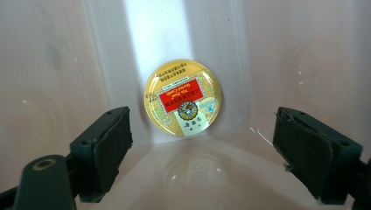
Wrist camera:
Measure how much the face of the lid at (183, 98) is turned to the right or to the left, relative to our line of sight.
right by 3°
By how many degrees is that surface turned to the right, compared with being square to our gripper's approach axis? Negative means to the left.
3
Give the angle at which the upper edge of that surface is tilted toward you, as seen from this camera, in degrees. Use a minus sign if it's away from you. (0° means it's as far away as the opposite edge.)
4
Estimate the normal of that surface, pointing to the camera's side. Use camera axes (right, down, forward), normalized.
x=0.06, y=0.10, z=-0.99
